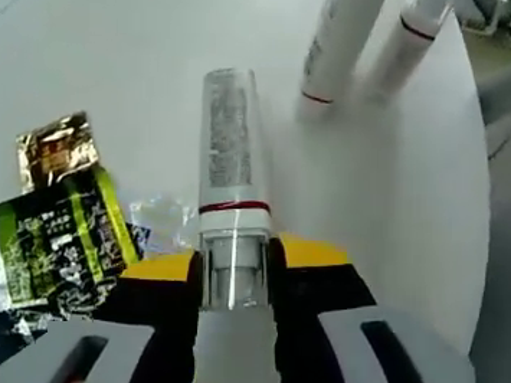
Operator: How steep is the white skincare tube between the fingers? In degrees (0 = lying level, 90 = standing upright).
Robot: 2°
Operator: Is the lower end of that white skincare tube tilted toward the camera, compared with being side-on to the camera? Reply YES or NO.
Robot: YES
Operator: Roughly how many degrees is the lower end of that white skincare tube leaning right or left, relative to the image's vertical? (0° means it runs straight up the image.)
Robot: right by 2°
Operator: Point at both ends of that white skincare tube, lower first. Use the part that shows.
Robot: (235, 308) and (229, 69)
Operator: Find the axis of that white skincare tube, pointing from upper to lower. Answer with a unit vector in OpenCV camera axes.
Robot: (0.06, 0.93, -0.35)
